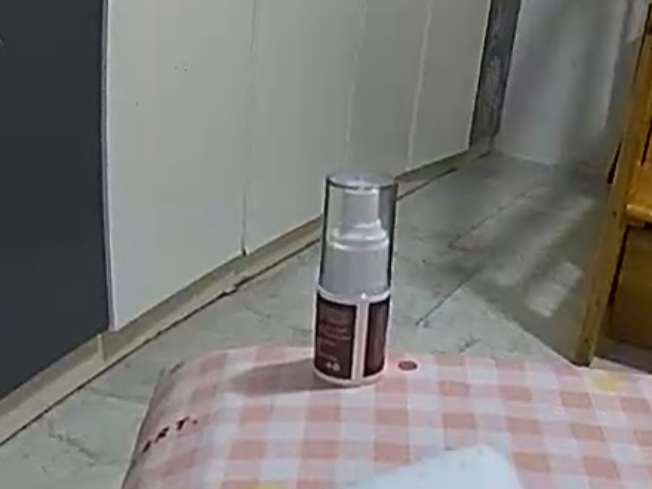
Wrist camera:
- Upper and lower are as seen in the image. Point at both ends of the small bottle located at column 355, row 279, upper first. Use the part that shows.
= column 362, row 175 and column 349, row 384
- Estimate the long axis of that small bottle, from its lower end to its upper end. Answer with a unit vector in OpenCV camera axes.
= (0.04, -0.99, -0.14)
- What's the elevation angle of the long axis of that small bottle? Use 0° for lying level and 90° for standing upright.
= 80 degrees
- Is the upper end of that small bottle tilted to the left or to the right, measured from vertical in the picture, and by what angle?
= to the right by 3 degrees
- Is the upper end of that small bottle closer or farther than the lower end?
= closer
